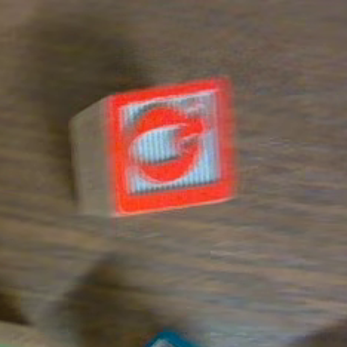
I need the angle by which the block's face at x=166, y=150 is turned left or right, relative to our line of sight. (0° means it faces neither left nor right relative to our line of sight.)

right by 23 degrees

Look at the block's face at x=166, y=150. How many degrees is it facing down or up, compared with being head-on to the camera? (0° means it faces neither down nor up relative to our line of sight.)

up by 3 degrees

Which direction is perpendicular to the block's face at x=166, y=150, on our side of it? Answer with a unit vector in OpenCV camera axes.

(0.41, -0.01, -0.91)

